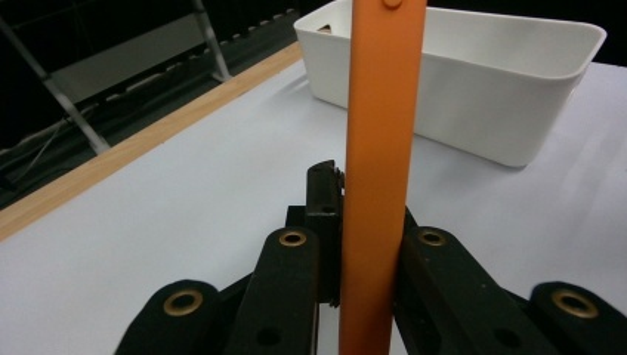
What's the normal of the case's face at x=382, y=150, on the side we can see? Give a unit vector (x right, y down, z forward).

(-0.05, 0.28, -0.96)

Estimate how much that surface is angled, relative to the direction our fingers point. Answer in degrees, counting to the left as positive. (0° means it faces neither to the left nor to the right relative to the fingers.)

3

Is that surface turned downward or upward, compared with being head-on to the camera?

down

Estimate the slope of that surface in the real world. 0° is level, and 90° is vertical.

61 degrees

